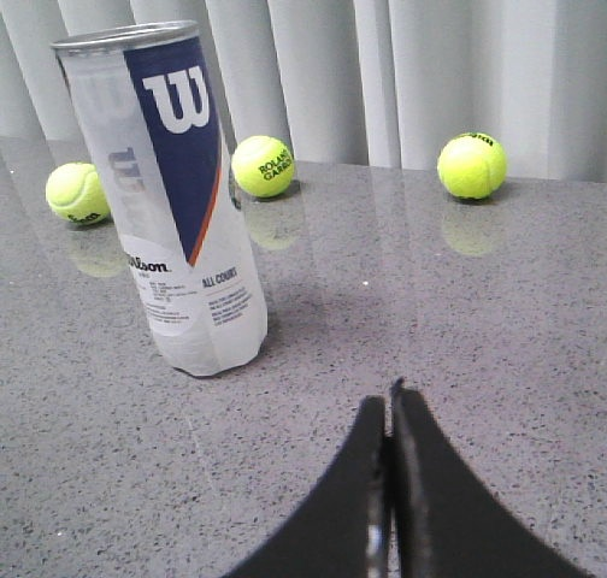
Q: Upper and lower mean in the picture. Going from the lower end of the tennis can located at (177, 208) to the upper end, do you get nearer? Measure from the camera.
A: yes
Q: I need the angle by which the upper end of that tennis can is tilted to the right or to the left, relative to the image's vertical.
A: 16 deg left
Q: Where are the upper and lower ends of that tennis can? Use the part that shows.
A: (125, 27) and (222, 370)
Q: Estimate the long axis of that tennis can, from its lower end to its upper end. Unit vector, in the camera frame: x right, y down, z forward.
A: (-0.13, -0.82, -0.56)
